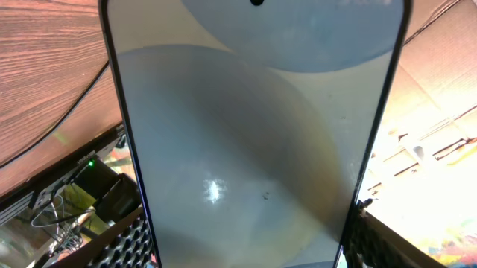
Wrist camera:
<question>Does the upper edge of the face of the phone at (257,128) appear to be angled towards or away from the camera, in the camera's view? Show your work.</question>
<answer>Normal (right, down, forward): [0.01, 0.43, -0.90]
Result: Towards.</answer>
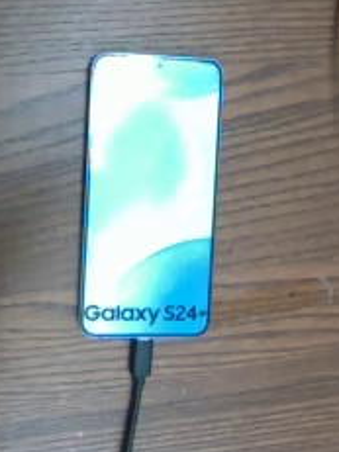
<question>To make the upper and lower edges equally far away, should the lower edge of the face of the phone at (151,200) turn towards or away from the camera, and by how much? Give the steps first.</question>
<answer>Normal (right, down, forward): [0.27, 0.16, -0.95]
Result: Turn it towards the camera by 7°.</answer>
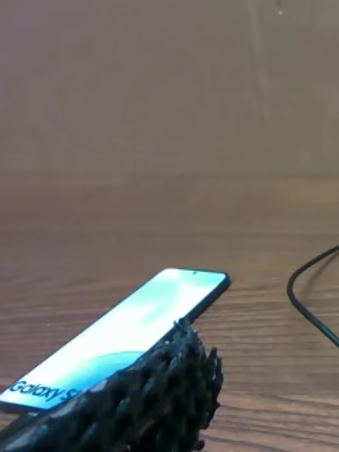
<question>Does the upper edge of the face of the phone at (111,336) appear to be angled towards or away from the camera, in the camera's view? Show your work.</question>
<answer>Normal (right, down, forward): [-0.29, -0.87, -0.39]
Result: Away.</answer>
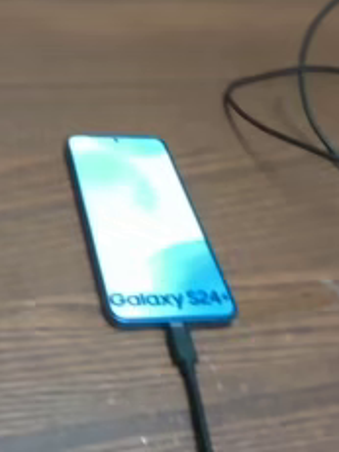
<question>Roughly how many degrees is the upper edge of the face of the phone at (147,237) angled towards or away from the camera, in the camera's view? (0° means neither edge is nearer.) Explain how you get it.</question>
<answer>Normal (right, down, forward): [0.25, -0.69, -0.68]
Result: Away by 44°.</answer>
